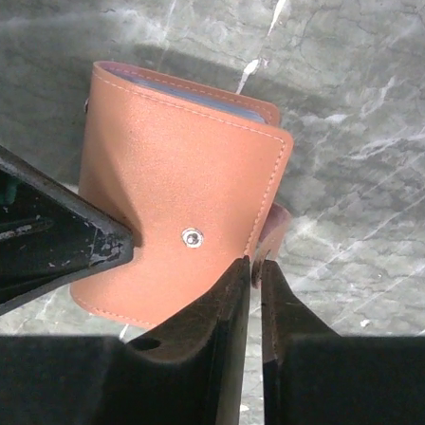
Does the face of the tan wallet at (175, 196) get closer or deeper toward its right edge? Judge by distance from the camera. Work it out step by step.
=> Normal (right, down, forward): (-0.16, 0.42, -0.89)
Result: closer
